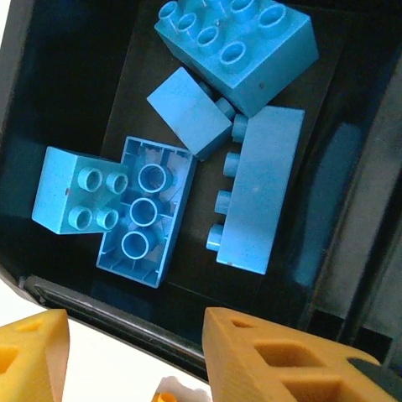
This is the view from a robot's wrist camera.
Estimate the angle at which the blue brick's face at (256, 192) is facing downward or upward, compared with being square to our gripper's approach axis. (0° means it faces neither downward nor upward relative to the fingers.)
upward by 25°
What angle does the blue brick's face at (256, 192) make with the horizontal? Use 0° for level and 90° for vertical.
1°
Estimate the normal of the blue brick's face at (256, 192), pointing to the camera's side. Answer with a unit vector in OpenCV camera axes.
[-0.13, 0.02, -0.99]
